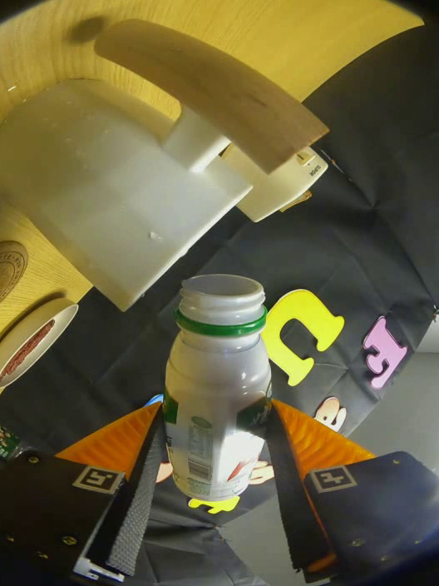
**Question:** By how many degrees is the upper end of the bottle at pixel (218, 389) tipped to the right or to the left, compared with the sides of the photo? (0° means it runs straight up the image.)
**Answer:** right by 4°

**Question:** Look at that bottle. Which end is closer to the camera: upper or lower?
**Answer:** upper

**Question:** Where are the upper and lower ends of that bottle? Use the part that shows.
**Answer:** (225, 274) and (210, 501)

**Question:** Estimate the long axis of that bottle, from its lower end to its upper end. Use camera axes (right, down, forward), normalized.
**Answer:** x=0.05, y=-0.99, z=-0.13

